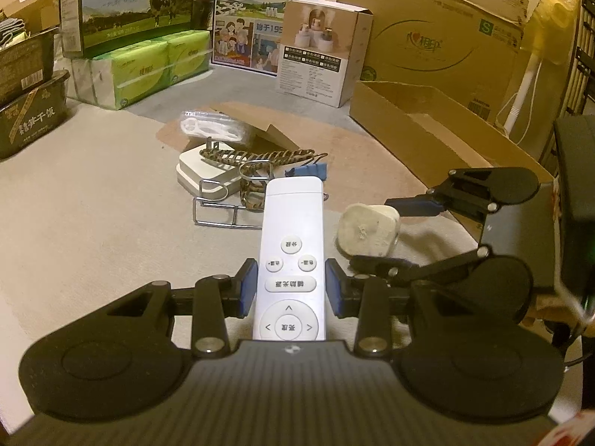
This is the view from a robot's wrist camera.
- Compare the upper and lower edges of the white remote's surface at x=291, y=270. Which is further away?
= upper
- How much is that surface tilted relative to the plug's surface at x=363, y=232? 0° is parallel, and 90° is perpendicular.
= 43 deg
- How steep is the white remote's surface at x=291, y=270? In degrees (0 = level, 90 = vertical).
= 17 deg
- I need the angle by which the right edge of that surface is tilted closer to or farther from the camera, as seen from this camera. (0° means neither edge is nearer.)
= closer by 6 deg
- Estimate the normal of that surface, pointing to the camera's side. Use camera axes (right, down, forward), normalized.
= [-0.08, -0.52, -0.85]
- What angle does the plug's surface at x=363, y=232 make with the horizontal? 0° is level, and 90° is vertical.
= 60 deg
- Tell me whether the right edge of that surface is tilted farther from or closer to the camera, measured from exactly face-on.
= closer
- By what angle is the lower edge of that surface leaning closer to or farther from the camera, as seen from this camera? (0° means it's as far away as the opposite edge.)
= farther by 4 deg
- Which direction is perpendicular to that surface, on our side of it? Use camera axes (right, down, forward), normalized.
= [-0.57, 0.02, -0.82]
